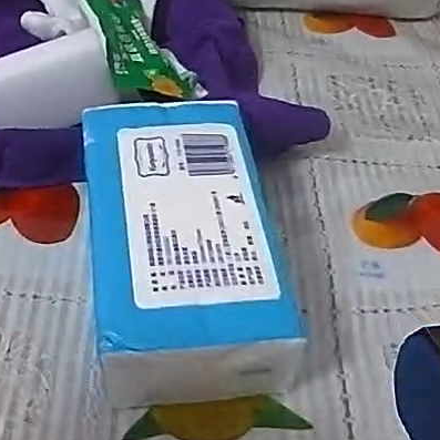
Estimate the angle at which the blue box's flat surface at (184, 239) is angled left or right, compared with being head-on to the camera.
5 deg right
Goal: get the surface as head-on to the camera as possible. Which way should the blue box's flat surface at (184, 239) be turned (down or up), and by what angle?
turn it 39 deg down
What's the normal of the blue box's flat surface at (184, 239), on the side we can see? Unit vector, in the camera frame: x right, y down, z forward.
(0.11, -0.64, -0.76)
